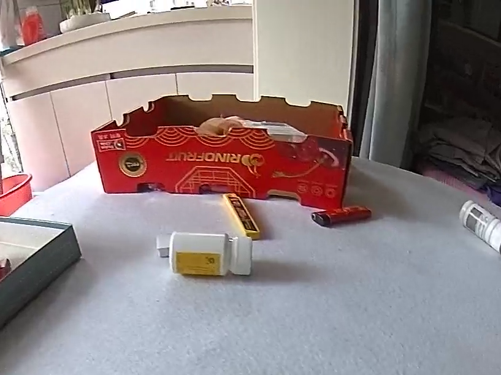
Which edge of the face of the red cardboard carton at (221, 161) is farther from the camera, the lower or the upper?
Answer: The lower edge
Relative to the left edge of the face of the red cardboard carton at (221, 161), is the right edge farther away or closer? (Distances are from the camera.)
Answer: Closer
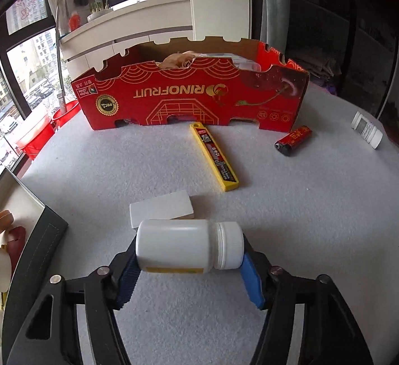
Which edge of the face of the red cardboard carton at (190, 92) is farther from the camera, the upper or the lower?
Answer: The lower edge
